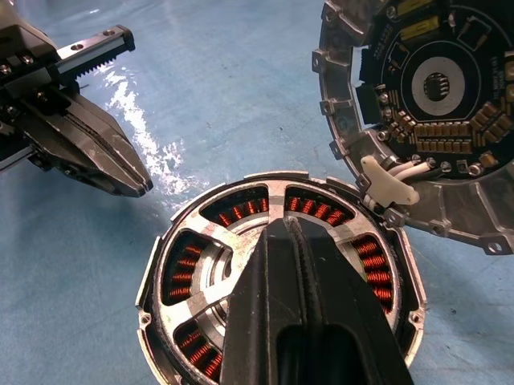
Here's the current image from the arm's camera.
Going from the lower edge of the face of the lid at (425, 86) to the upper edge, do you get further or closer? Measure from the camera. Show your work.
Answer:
Normal (right, down, forward): (-0.86, 0.34, -0.39)
Result: closer
